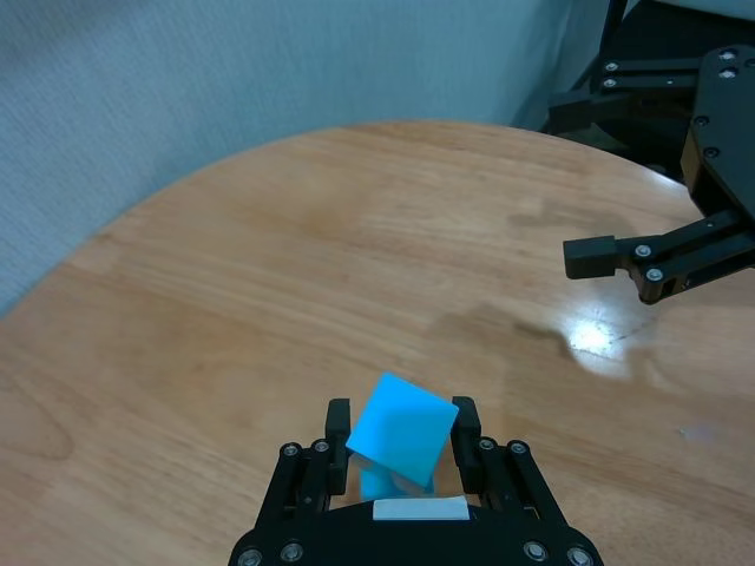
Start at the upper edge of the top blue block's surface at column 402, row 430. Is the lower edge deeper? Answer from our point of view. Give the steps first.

Normal (right, down, forward): [0.01, -0.50, -0.87]
Result: No

